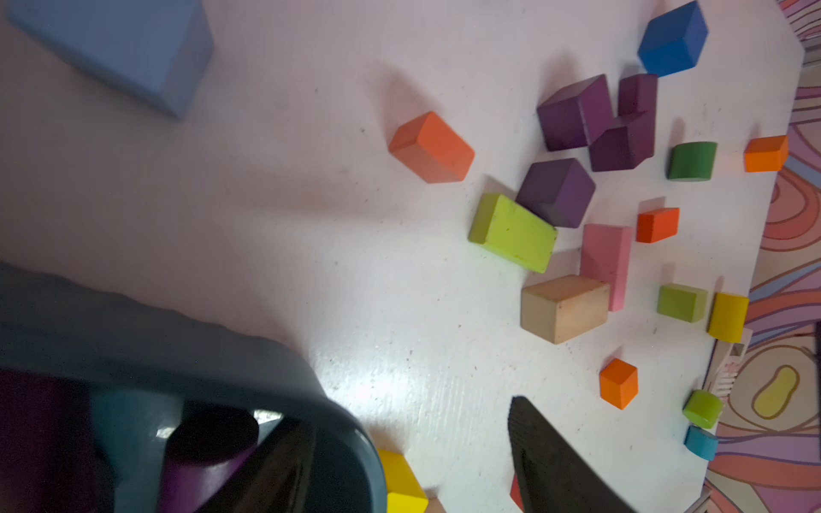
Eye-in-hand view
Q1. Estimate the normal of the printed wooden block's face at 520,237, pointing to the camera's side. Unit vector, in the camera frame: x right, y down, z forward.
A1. (0.47, 0.17, -0.86)

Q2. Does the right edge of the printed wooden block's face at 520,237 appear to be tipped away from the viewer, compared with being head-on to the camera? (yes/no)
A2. Yes

